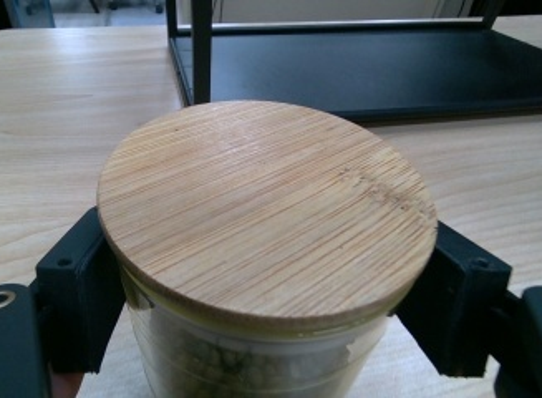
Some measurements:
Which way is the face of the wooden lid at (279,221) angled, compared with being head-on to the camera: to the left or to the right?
Right.
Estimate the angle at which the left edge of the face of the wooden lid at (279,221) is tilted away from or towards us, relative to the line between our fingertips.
Towards by 2 degrees.
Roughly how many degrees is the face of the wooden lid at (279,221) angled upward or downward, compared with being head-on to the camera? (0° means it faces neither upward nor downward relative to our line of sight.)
Up by 44 degrees.
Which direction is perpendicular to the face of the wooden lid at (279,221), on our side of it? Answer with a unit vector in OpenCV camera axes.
x=0.13, y=-0.73, z=-0.67
